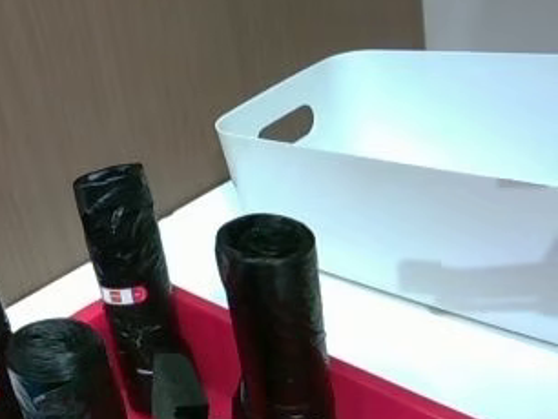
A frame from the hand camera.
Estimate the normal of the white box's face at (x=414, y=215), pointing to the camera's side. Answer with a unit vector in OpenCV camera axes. [-0.61, 0.49, -0.62]
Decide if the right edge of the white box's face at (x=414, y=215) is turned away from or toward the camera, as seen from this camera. Toward the camera.
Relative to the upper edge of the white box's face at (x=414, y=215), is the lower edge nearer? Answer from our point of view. No.
